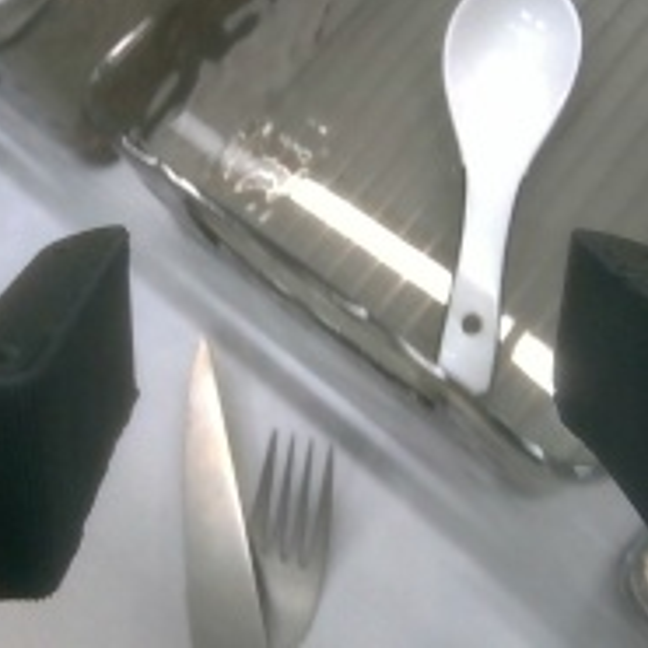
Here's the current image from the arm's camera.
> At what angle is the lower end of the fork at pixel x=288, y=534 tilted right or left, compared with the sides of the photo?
Right by 4 degrees.
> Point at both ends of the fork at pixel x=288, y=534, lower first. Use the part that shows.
x=296, y=646 and x=281, y=432
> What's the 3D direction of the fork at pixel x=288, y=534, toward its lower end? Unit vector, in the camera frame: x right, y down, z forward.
[0.09, 0.94, -0.33]
